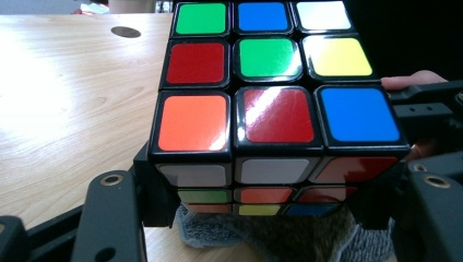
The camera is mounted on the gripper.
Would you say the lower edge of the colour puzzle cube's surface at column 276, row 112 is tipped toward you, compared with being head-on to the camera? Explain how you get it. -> Normal (right, down, forward): (-0.05, -0.45, -0.89)
Result: yes
